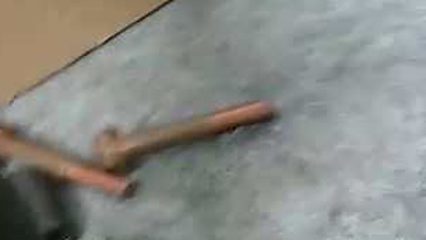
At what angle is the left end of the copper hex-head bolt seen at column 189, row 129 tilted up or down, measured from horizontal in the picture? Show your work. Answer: Ends: left column 96, row 156; right column 275, row 105
Result: 16° down
